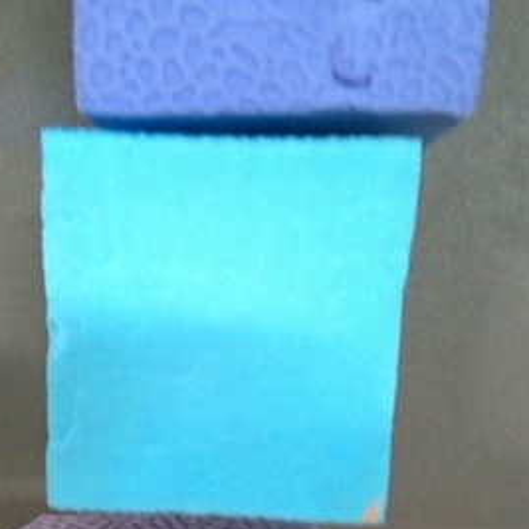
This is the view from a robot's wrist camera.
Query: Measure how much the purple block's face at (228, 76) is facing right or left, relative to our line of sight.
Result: 3 degrees left
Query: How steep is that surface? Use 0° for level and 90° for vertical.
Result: 1 degree
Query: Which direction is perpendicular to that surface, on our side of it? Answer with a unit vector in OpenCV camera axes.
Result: [-0.01, -0.04, -1.00]
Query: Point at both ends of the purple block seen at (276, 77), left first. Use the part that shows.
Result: (76, 78) and (481, 76)
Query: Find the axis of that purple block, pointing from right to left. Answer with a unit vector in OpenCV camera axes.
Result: [-1.00, -0.01, -0.01]
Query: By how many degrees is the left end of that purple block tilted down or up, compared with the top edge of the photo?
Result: 0 degrees
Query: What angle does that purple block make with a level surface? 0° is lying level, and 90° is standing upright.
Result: 2 degrees
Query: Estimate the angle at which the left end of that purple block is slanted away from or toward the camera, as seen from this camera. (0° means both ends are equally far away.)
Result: 1 degree toward
